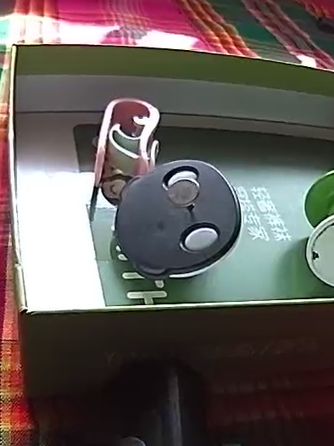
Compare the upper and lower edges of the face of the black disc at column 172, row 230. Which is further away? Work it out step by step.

Normal (right, down, forward): [-0.20, -0.51, -0.84]
Result: The upper edge.

